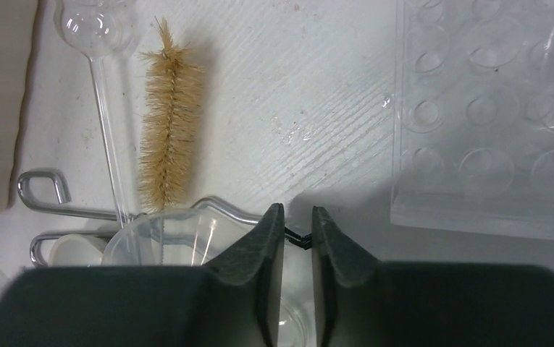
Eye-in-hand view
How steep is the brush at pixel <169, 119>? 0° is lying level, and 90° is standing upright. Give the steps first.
Ends: upper <175, 21>; lower <165, 211>
Axis, lower to upper (right, down, forward): (0.09, -0.99, -0.13)
Up: (-0.45, 0.13, -0.88)
Result: 3°.
